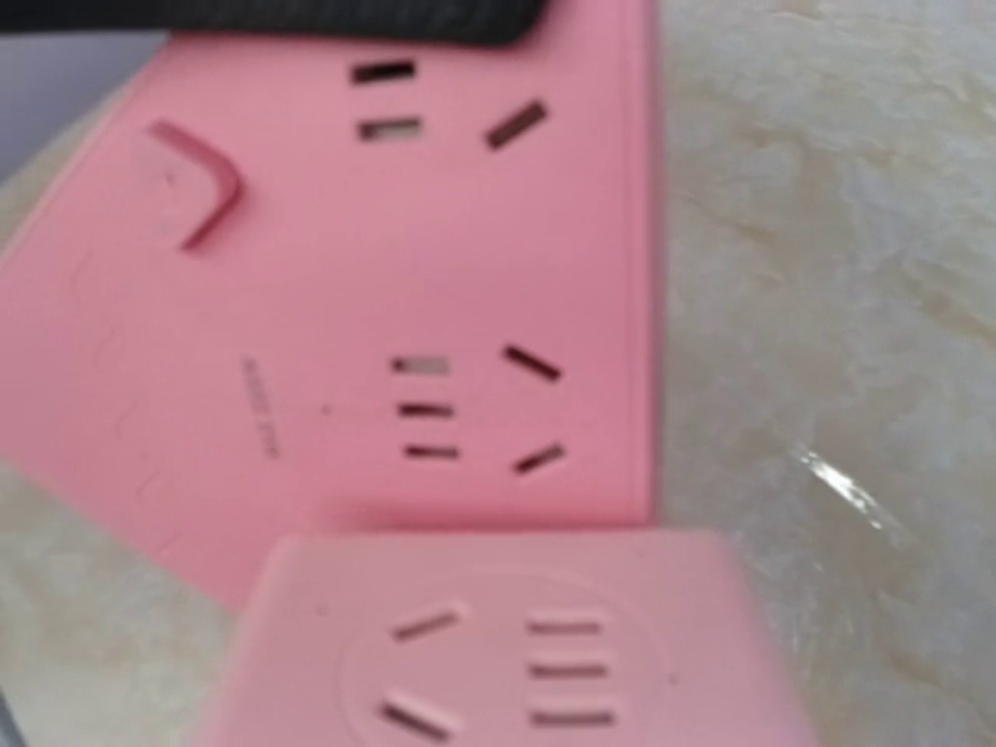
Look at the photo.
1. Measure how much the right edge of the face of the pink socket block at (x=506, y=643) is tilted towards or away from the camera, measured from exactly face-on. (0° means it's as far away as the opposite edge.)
0°
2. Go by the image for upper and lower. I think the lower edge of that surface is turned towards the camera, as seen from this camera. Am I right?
yes
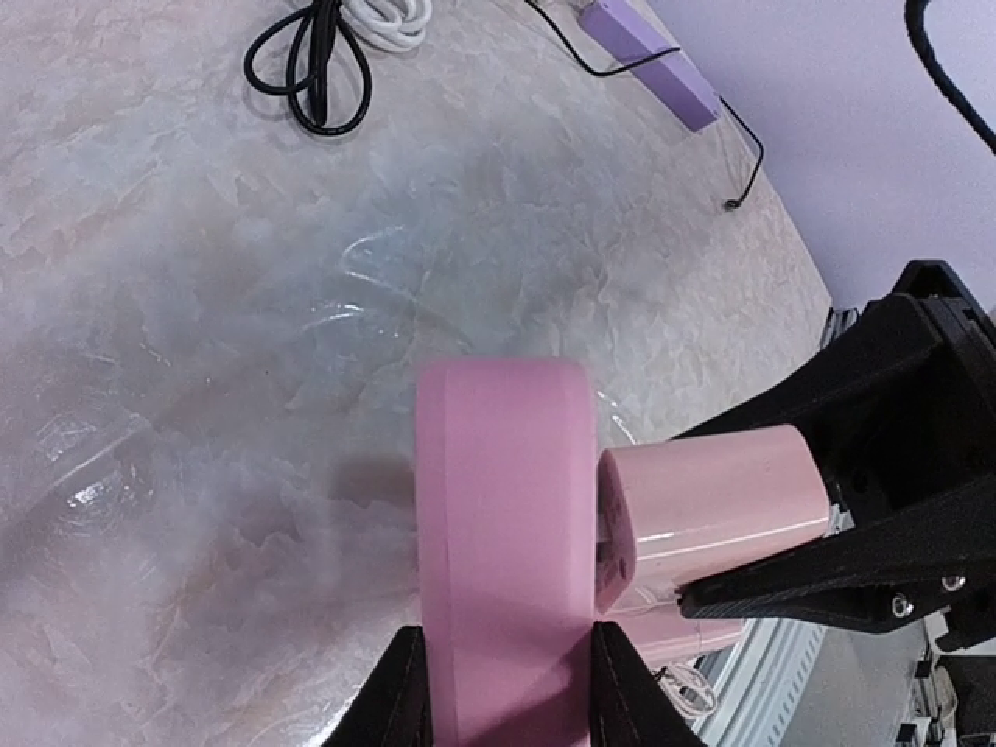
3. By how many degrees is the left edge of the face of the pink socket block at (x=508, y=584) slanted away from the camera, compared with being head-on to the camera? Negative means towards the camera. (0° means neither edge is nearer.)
-5
